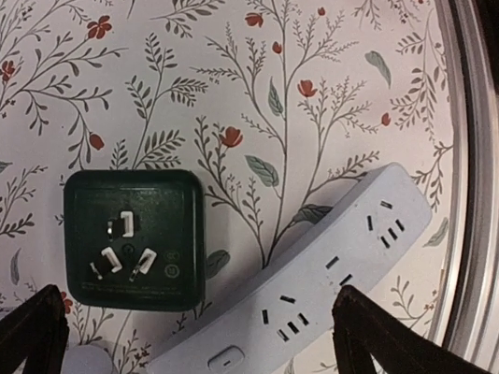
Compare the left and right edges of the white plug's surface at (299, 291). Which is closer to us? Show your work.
Normal (right, down, forward): x=0.13, y=-0.06, z=-0.99
Result: left
